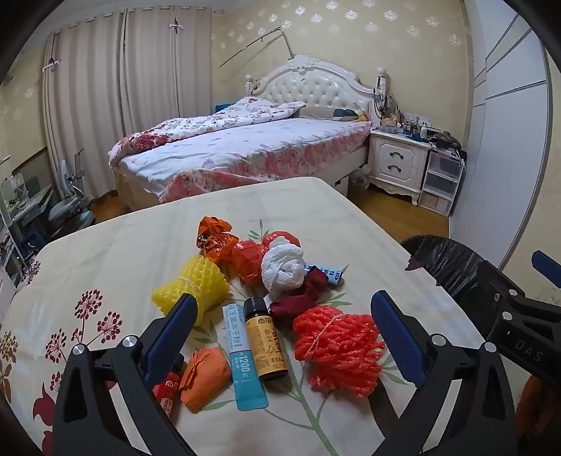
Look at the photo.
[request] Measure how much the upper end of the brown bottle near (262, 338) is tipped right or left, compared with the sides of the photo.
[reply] 15° left
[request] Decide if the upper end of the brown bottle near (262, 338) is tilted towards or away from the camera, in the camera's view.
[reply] away from the camera
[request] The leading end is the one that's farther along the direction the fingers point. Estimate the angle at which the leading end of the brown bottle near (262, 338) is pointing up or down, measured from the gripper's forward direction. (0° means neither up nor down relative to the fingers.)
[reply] 25° up
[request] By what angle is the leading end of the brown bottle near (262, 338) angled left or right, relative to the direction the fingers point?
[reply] 17° left
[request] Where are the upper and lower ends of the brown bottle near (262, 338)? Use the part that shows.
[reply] (252, 297) and (274, 378)
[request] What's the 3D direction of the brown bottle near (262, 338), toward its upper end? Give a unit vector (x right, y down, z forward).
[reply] [-0.26, -0.60, 0.76]
